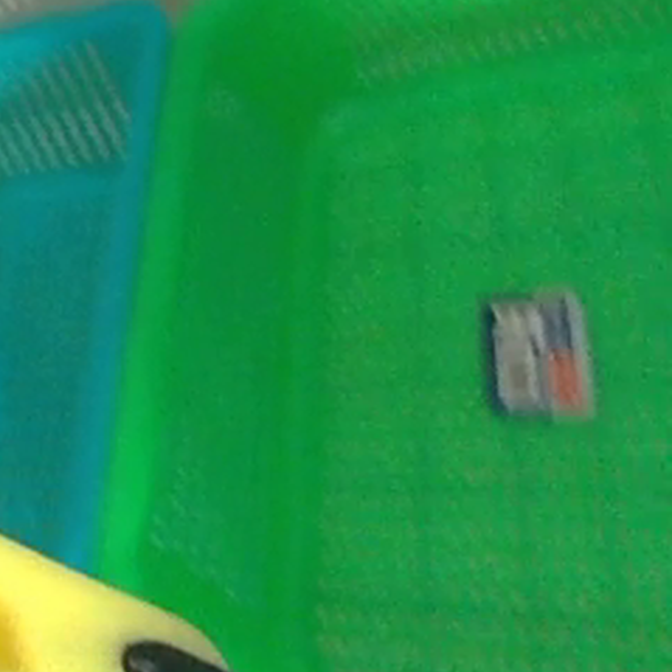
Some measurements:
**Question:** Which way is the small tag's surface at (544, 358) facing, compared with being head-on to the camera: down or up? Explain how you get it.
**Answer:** Normal (right, down, forward): [-0.30, -0.51, -0.81]
Result: up

